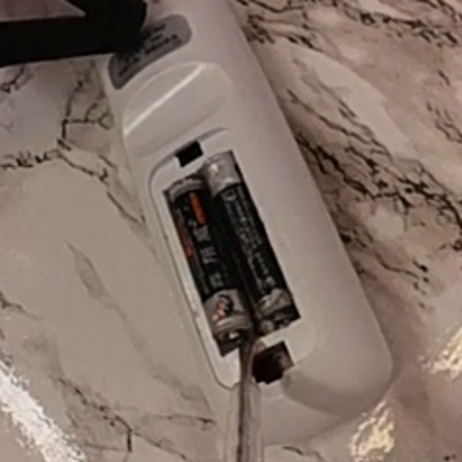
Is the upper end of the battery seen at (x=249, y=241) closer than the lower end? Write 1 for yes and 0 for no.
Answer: 0
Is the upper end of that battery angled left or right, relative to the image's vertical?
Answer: Left
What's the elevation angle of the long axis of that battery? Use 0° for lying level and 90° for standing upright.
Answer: 1 deg
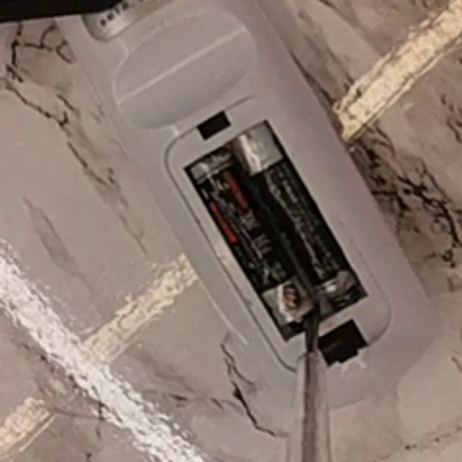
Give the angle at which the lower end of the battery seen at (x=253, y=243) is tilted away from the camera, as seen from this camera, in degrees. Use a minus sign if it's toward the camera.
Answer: 5
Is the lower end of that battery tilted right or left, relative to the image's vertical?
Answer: Right
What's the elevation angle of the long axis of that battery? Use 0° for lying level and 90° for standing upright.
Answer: 0 deg
